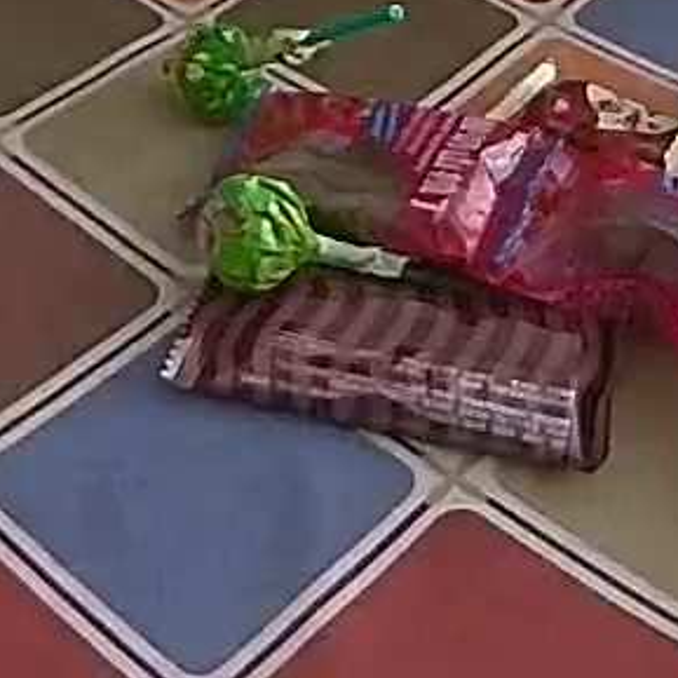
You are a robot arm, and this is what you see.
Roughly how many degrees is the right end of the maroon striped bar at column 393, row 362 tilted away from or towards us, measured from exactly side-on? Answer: Towards by 4°
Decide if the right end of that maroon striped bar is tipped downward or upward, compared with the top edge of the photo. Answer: Down
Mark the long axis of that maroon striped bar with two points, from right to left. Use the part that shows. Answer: column 614, row 394 and column 171, row 323
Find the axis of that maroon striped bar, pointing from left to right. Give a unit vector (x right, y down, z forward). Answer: (0.98, 0.17, -0.11)
